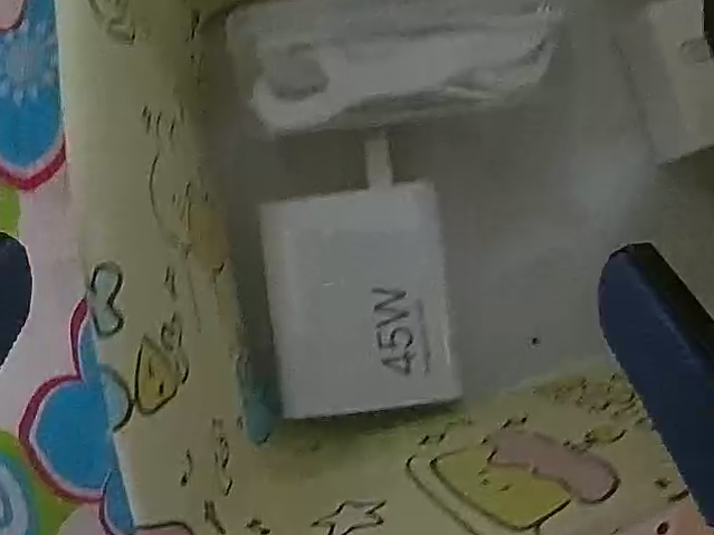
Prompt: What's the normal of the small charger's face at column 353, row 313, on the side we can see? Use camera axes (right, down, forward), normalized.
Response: x=-0.03, y=0.00, z=-1.00

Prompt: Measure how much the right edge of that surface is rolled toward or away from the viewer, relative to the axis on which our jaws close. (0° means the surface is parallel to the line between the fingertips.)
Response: toward by 6°

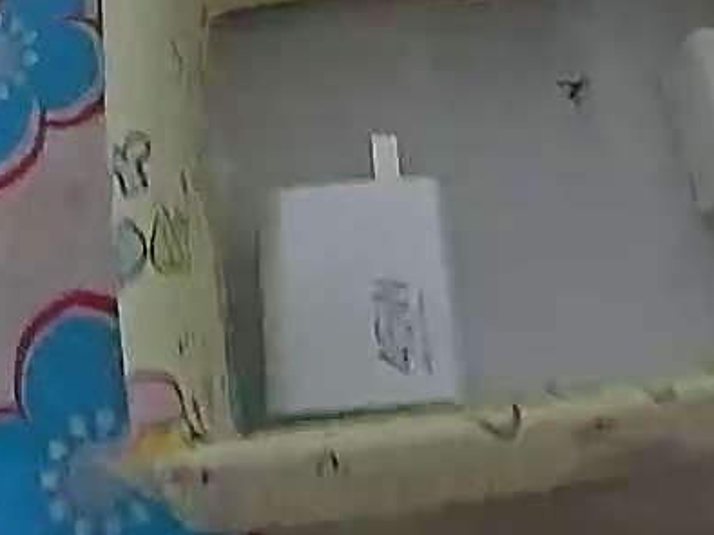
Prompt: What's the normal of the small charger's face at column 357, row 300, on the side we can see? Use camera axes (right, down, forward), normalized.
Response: x=-0.02, y=-0.32, z=-0.95

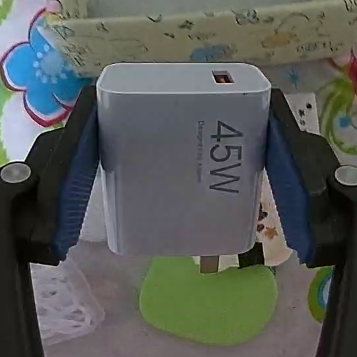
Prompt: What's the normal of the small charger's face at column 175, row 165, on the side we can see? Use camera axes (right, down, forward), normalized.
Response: x=0.00, y=0.36, z=-0.93

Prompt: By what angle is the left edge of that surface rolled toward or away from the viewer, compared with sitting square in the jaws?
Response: away by 1°

